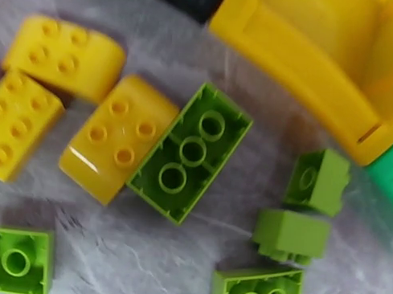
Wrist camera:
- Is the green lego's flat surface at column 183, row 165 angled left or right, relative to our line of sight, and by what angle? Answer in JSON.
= {"direction": "right", "degrees": 12}
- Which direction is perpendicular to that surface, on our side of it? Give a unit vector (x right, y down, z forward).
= [0.24, -0.16, -0.96]
